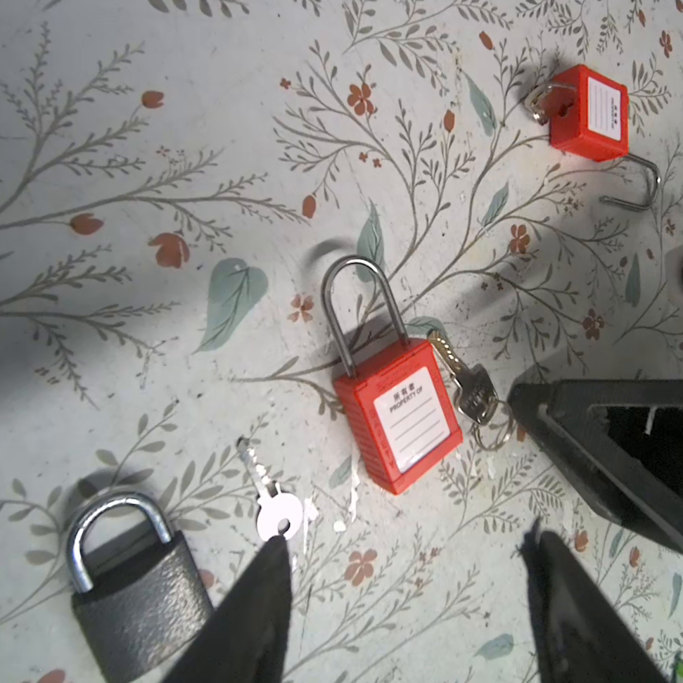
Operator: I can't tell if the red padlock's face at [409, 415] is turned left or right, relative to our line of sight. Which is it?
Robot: right
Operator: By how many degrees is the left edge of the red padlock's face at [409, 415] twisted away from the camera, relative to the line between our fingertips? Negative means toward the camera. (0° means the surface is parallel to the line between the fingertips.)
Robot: -33
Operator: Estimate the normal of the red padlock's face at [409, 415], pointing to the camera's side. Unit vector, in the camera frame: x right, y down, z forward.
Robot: [0.43, 0.05, -0.90]
